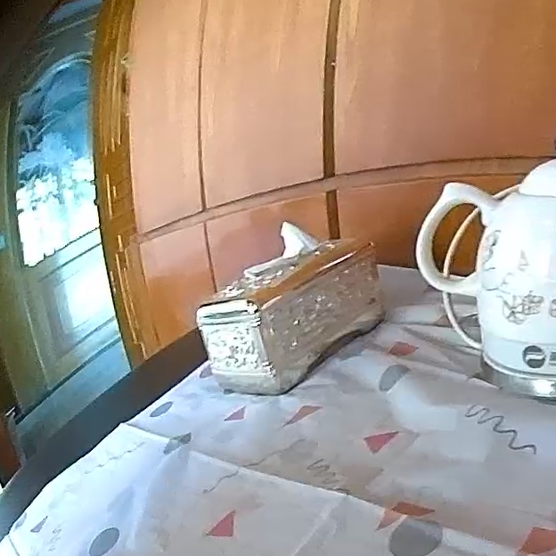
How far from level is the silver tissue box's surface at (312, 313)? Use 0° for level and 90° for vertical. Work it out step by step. Normal (right, down, forward): [0.58, -0.03, -0.81]
Up: [-0.25, -0.96, -0.16]
Result: 89 degrees
